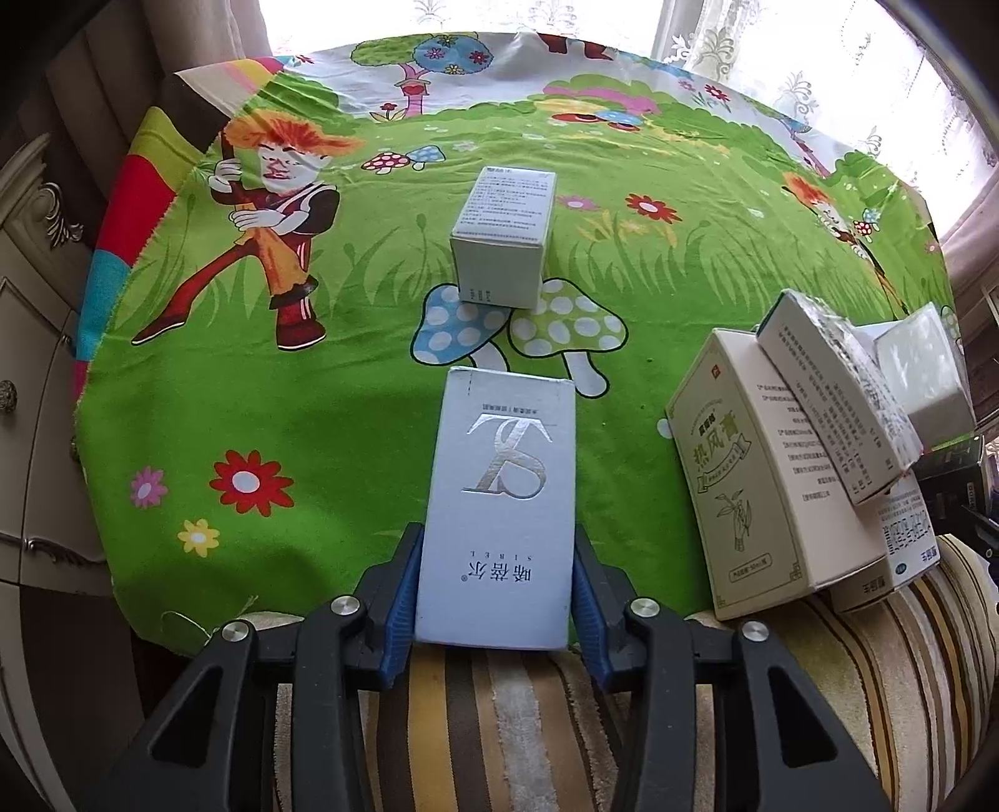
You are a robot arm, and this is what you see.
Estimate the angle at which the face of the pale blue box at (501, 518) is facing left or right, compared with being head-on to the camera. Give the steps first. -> Normal (right, down, forward): x=0.10, y=-0.43, z=-0.90
Result: 6 degrees right
